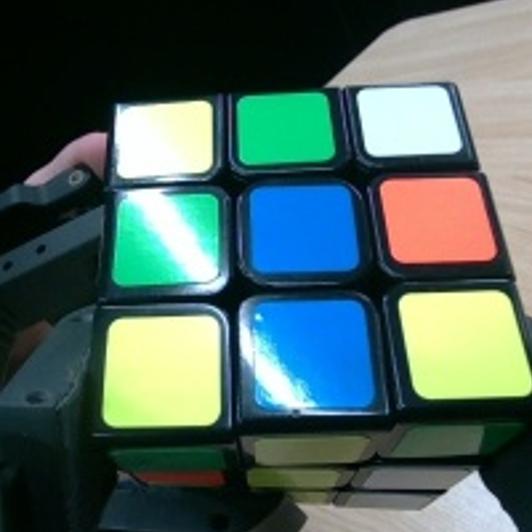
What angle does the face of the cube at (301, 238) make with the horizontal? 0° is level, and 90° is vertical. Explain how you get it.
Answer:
Normal (right, down, forward): [-0.01, -0.45, -0.89]
Up: [-0.48, -0.72, -0.50]
Result: 39 degrees
